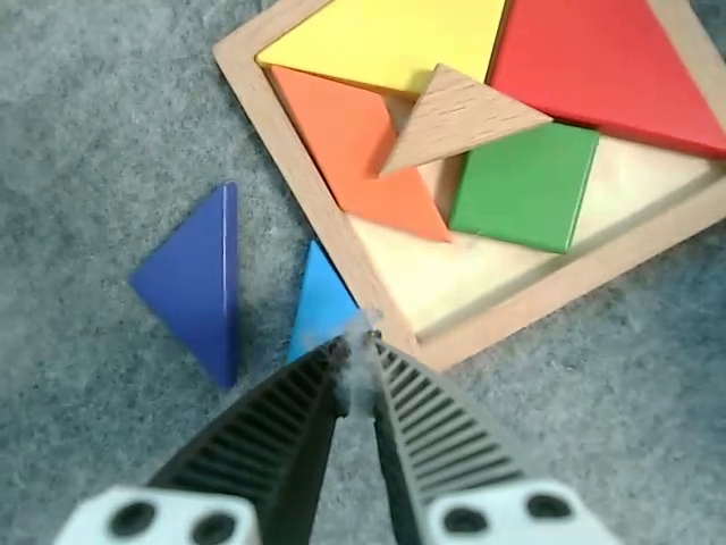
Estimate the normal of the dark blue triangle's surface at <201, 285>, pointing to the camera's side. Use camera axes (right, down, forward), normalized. x=-0.15, y=0.06, z=-0.99
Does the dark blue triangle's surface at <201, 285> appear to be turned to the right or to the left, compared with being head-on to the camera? to the left
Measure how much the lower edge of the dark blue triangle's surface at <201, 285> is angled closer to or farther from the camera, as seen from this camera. farther from the camera by 5°
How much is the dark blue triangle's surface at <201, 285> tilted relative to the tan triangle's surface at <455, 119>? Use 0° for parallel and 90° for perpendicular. 4°
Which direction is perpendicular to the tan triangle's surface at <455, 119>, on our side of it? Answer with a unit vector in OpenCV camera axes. x=-0.08, y=0.04, z=-1.00
